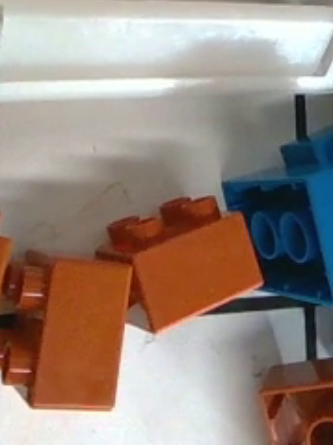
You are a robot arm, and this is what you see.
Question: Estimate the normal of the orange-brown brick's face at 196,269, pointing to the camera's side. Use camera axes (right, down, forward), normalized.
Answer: (0.34, 0.02, -0.94)

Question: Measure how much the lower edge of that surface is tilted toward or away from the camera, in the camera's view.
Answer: 4 degrees away

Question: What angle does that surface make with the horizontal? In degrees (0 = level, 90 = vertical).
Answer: 2 degrees

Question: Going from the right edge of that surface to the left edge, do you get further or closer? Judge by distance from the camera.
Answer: closer

